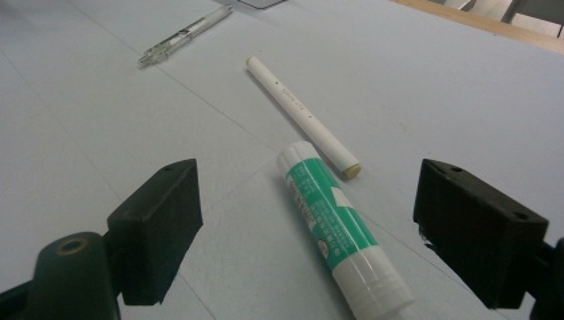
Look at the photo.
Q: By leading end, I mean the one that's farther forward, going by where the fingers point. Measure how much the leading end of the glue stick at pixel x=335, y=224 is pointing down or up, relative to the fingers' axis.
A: 34° up
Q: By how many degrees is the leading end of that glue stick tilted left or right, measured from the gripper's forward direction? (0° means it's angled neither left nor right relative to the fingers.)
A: 26° left
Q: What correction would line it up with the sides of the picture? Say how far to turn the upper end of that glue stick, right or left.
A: Turn it 29° right
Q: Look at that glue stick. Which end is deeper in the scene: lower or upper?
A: The upper end
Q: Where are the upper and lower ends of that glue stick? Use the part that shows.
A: x=291, y=144 and x=386, y=318
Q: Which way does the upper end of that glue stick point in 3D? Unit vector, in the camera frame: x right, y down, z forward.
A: [-0.37, -0.73, 0.57]
